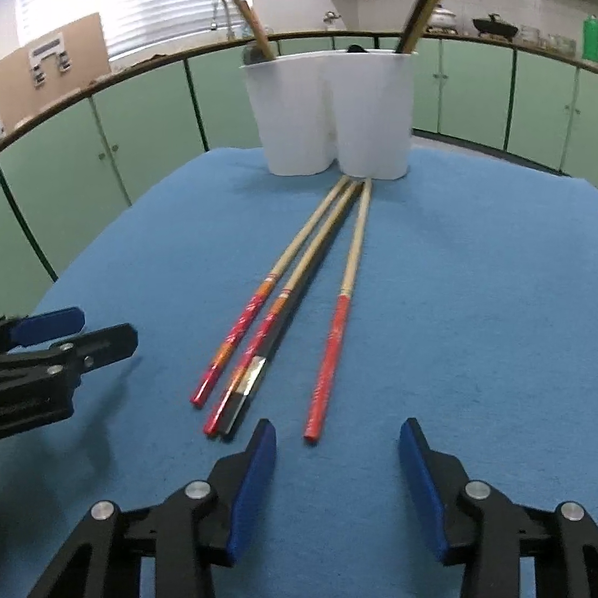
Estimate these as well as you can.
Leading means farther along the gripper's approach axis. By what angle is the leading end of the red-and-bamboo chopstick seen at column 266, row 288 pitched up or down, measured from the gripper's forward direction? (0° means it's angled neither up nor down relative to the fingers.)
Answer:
39 degrees up
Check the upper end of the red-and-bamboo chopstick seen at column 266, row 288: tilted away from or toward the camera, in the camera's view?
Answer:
away from the camera
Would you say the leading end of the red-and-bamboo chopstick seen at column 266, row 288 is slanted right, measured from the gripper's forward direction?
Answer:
yes
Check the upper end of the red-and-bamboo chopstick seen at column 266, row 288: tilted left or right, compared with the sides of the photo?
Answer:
right
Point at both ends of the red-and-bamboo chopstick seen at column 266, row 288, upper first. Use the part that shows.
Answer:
column 346, row 176 and column 194, row 406
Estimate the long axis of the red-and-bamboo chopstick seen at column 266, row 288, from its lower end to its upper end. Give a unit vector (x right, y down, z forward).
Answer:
[0.38, -0.68, 0.62]
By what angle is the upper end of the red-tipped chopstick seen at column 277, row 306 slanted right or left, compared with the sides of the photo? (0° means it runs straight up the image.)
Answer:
31 degrees right
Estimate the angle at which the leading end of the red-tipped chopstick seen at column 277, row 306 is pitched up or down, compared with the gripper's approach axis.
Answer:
38 degrees up
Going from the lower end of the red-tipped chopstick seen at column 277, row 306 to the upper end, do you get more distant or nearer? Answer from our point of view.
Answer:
more distant
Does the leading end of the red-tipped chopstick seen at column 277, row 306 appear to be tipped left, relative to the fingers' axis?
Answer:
no
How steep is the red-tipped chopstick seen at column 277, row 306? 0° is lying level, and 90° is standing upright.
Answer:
0 degrees
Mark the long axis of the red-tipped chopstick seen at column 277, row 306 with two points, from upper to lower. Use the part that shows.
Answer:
column 357, row 183 and column 206, row 434
